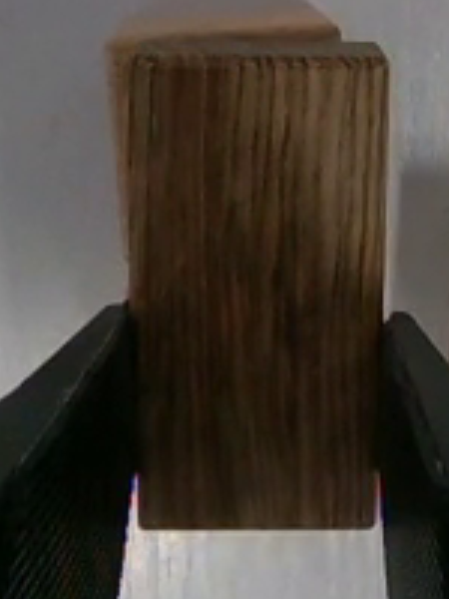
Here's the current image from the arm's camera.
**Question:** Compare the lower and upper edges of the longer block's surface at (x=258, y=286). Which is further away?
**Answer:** Lower

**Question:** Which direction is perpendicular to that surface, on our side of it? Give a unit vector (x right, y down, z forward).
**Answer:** (-0.01, 0.34, -0.94)

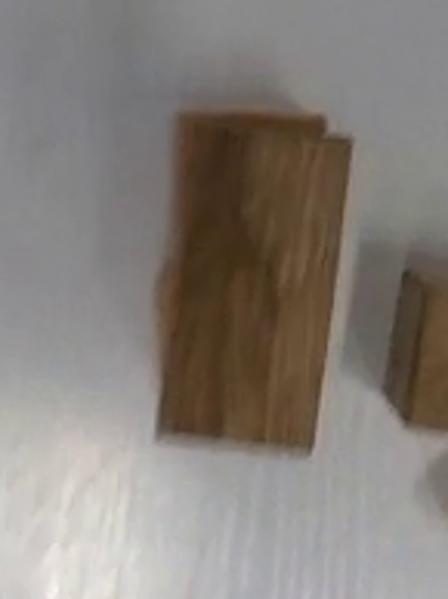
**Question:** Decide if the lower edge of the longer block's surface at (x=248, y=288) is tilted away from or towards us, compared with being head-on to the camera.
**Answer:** Away

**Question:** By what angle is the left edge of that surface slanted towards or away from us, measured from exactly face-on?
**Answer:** Towards by 2°

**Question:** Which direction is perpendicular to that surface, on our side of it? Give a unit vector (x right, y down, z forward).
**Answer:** (0.02, 0.15, -0.99)

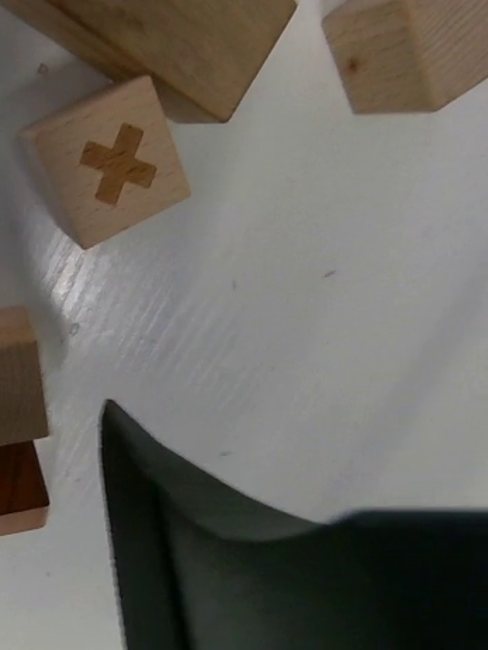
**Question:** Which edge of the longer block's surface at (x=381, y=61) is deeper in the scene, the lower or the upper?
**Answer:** Lower

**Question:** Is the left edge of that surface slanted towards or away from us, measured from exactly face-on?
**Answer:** Away

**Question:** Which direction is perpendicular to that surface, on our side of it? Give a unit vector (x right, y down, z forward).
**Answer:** (-0.79, 0.56, -0.25)

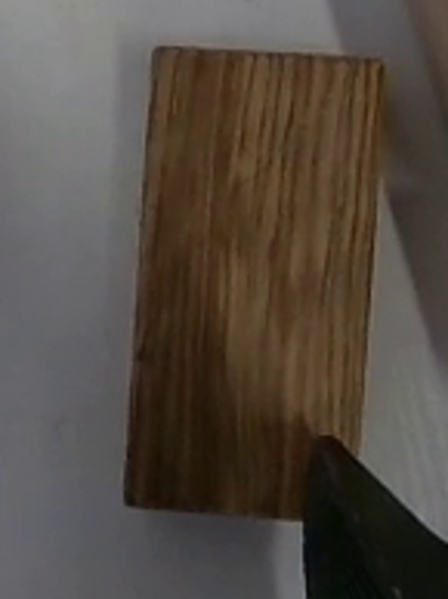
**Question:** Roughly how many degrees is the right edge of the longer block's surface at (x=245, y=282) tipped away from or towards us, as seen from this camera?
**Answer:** Towards by 1°

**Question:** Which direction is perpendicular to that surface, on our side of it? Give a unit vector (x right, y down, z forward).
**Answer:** (-0.04, 0.02, -1.00)

